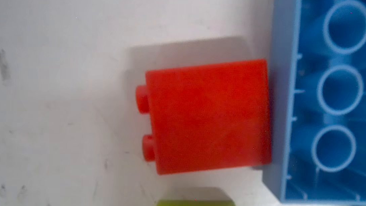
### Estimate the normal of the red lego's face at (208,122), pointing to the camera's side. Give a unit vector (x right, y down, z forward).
x=-0.05, y=-0.01, z=-1.00

